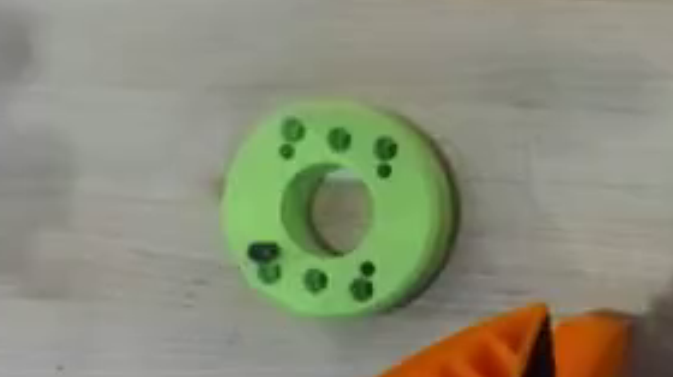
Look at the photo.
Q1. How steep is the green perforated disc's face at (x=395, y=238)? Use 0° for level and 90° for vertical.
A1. 1 deg

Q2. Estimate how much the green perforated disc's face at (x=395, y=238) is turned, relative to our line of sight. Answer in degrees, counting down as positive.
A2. -1

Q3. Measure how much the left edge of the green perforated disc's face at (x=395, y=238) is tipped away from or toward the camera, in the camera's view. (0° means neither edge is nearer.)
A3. Away from the camera by 24 deg

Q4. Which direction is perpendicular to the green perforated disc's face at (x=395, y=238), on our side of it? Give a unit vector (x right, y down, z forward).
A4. x=-0.45, y=-0.07, z=-0.89

